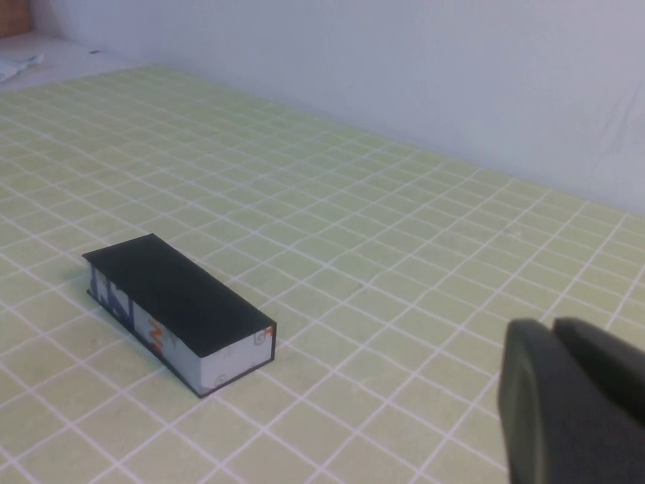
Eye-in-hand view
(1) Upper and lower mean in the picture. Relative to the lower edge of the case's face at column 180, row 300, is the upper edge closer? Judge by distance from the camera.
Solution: no
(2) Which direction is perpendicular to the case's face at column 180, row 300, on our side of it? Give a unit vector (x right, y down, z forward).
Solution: [0.09, -0.86, -0.49]
